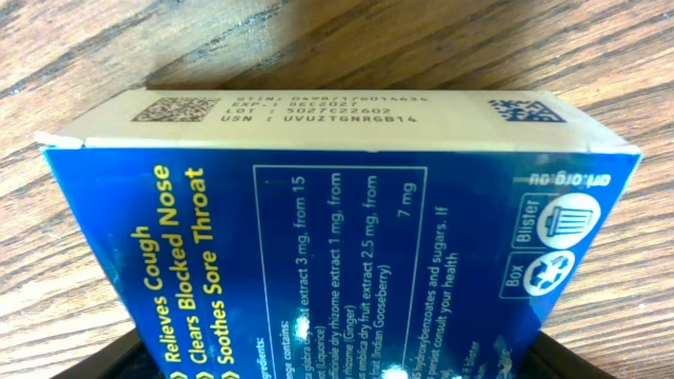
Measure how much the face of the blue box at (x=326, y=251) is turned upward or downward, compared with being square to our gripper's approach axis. 1 degree down
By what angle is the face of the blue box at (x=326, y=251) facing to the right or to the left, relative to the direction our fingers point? 1 degree left
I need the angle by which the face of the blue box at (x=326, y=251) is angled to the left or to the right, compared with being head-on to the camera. 2 degrees left
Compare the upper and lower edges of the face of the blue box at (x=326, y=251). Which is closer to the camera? Upper
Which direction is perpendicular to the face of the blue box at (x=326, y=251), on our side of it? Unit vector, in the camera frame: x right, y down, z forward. x=-0.01, y=0.43, z=-0.90
